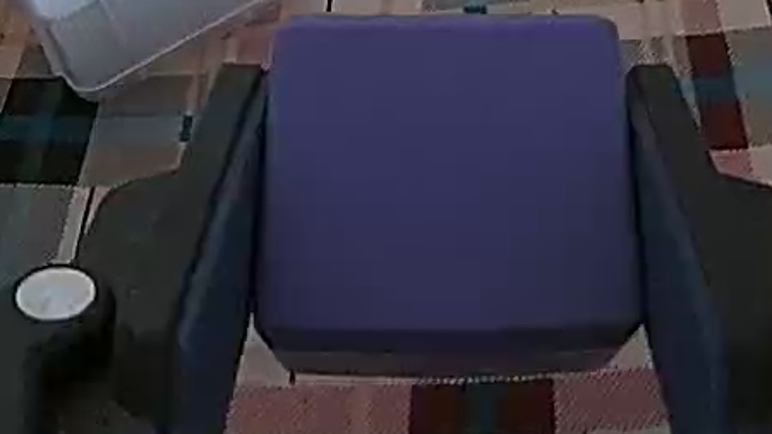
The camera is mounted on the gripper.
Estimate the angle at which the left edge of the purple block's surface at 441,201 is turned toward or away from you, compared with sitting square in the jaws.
Toward me by 2°.
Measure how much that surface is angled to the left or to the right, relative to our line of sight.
To the right by 3°.
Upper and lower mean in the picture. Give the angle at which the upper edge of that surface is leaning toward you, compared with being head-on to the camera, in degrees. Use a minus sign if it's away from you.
-17
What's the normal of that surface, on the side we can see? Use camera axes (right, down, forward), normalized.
[0.00, -0.28, -0.96]
